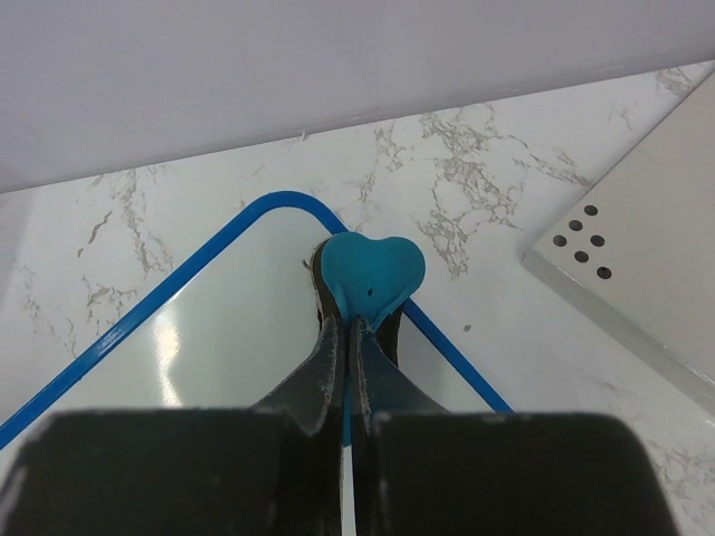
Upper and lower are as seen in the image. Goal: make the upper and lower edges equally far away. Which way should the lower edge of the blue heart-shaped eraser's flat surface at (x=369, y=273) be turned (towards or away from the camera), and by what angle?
turn it 6° away from the camera
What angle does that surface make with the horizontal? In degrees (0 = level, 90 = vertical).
22°
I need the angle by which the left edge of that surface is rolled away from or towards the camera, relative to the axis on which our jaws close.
4° towards
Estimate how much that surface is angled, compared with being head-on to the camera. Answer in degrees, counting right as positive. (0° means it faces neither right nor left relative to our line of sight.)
6
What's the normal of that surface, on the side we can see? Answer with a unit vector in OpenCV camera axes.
[0.07, -0.11, -0.99]
